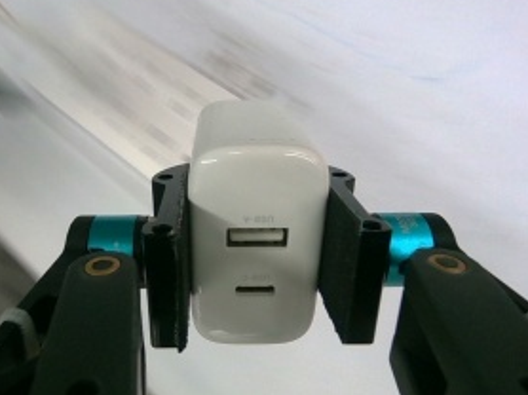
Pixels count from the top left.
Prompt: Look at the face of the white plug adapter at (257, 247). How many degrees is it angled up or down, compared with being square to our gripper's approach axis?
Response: down by 1 degree

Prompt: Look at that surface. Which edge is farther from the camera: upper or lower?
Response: lower

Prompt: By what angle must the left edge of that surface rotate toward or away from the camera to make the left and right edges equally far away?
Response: turn it away from the camera by 6 degrees

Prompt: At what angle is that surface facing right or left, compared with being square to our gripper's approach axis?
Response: left by 1 degree

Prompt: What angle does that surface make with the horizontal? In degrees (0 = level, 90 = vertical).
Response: 32 degrees

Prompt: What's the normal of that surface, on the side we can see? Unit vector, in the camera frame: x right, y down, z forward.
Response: [0.11, 0.32, -0.94]

